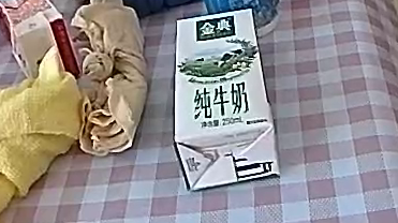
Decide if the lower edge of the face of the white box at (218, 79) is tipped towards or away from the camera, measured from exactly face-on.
towards the camera
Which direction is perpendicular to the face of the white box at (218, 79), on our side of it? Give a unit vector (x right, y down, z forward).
(-0.18, -0.79, -0.58)
